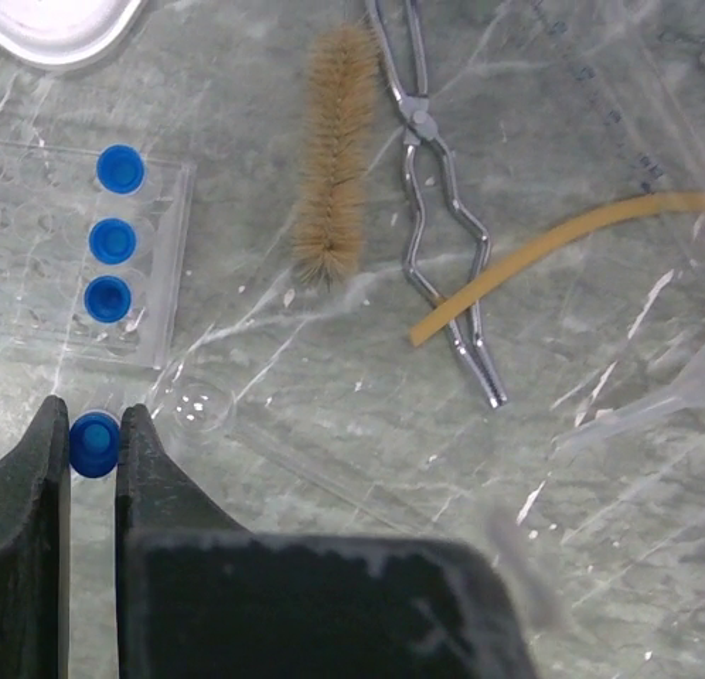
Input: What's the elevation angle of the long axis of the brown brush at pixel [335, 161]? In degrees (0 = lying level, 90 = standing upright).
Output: 1°
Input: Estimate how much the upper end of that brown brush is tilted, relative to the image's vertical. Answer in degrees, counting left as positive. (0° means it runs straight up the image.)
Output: -7
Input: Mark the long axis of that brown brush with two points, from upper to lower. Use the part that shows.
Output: [352, 24] and [320, 283]
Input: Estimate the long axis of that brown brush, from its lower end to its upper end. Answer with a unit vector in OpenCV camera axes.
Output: x=0.13, y=-0.98, z=-0.14
